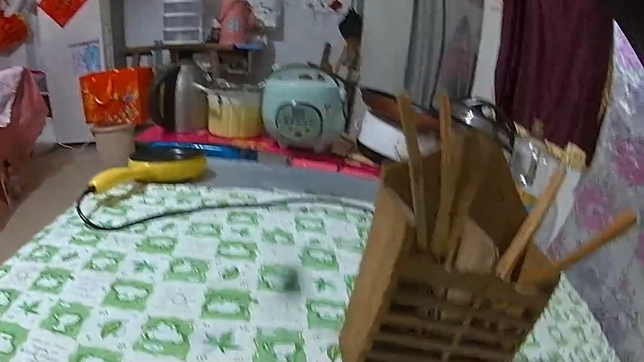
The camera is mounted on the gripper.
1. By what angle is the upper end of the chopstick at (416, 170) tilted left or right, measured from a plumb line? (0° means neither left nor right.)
20 degrees left
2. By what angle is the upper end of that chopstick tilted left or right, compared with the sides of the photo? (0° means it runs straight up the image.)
7 degrees left
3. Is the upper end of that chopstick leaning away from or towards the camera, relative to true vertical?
Towards
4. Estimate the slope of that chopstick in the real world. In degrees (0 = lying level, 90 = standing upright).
64 degrees
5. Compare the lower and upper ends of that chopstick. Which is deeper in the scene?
Lower
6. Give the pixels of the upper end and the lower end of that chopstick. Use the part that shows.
(402, 92) and (421, 249)
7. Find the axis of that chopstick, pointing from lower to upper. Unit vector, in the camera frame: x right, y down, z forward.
x=-0.22, y=-0.88, z=-0.41
